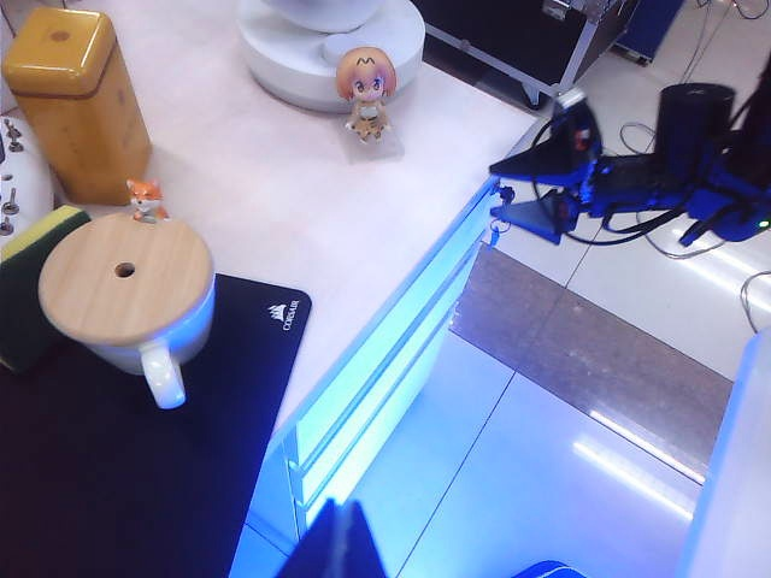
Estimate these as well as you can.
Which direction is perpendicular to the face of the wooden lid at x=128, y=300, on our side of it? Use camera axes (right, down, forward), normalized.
[0.11, -0.55, -0.83]
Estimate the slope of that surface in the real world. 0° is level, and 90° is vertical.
1 deg
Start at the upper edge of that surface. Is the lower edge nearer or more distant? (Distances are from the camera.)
Nearer
